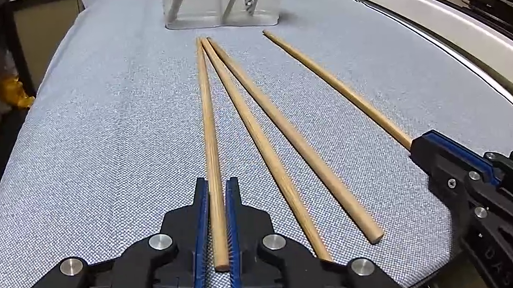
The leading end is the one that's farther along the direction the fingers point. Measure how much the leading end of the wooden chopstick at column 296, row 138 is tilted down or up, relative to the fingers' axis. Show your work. Ends: upper column 206, row 39; lower column 379, row 241
Axis, lower to upper (right, down, forward): (-0.43, -0.61, 0.66)
Fingers: (-0.14, -0.36, 0.92)
Result: 19° up
